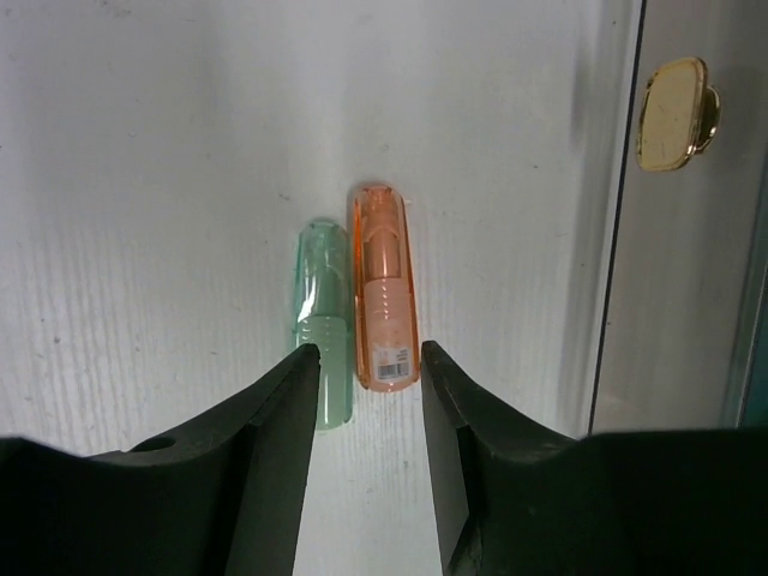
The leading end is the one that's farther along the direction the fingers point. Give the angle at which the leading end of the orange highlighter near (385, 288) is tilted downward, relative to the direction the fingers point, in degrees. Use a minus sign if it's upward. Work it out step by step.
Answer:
Ends: upper (377, 185); lower (392, 391)
Axis, lower to upper (right, down, forward): x=-0.07, y=-0.99, z=-0.11
Fingers: x=0.00, y=-0.76, z=0.65
Result: -47
